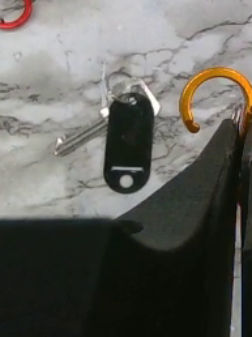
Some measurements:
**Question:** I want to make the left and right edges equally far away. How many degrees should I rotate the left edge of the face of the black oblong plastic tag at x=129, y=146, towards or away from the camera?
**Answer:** Turn it 2° away from the camera

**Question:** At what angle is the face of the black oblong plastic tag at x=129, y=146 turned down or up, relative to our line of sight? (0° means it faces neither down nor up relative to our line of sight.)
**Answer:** 3° up

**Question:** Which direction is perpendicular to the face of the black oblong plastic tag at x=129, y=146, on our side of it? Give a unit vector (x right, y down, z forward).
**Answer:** (0.03, -0.01, -1.00)

